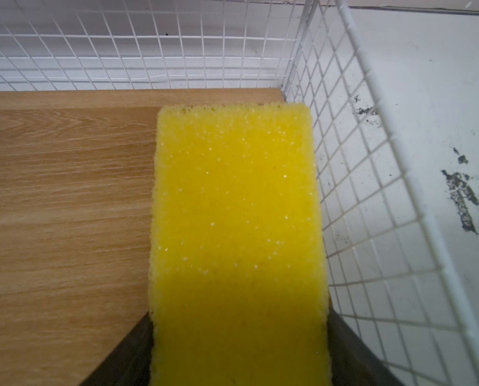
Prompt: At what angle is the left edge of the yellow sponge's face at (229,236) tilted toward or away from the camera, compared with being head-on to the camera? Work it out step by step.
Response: Normal (right, down, forward): x=-0.01, y=-0.16, z=-0.99
Result: 3 deg away

